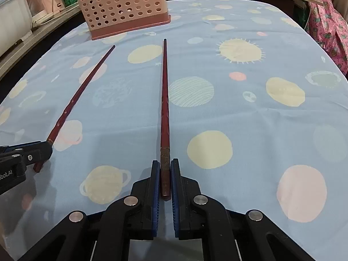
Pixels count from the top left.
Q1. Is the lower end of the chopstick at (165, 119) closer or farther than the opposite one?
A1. closer

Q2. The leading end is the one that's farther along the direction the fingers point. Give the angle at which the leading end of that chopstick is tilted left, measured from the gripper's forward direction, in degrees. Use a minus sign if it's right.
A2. 0

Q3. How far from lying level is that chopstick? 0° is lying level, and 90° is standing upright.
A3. 1°

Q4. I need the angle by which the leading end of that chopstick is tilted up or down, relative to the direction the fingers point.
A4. up by 35°

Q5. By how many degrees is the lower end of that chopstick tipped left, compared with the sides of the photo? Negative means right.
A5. 0

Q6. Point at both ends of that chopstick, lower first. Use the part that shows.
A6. (165, 200) and (165, 38)

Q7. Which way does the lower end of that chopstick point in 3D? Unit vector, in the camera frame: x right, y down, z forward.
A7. (0.03, 0.79, -0.61)

